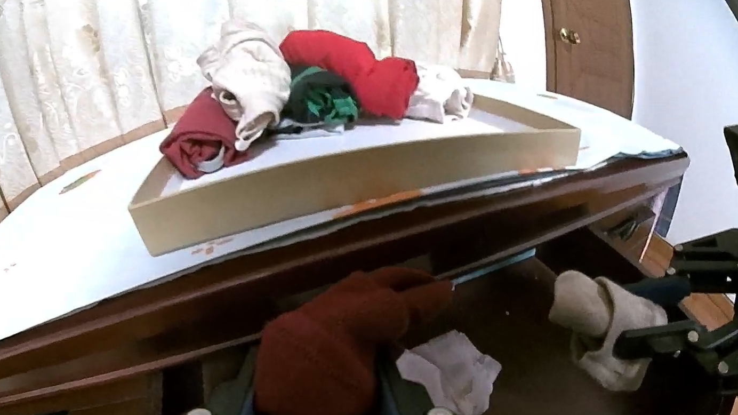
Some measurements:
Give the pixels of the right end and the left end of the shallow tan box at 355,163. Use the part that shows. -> 578,125 and 137,236
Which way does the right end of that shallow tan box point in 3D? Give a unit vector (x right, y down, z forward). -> (0.86, -0.28, 0.44)
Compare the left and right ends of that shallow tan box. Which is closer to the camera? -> the left end
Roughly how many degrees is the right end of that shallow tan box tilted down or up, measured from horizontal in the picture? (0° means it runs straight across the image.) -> up by 14 degrees
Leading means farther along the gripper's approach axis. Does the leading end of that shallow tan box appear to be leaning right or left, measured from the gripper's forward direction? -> right
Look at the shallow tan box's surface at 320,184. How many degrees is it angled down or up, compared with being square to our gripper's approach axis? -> down by 17 degrees
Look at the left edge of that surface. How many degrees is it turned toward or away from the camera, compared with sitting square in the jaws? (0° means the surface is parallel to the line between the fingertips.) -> toward the camera by 11 degrees
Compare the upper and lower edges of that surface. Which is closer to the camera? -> the upper edge
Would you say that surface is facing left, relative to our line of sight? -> no
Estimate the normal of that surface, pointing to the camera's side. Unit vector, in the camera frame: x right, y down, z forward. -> (0.33, 0.35, -0.87)
